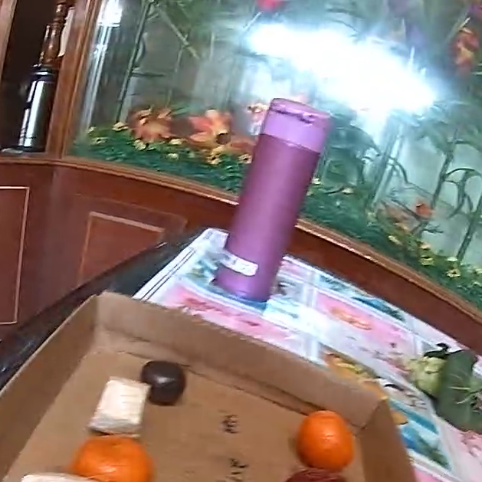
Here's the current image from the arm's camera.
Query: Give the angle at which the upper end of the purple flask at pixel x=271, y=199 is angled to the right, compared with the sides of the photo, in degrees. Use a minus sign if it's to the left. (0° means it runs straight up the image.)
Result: 18
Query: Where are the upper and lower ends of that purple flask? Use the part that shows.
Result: x=302, y=103 and x=239, y=296
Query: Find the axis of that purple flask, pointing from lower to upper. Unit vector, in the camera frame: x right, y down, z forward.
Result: [0.30, -0.93, -0.20]
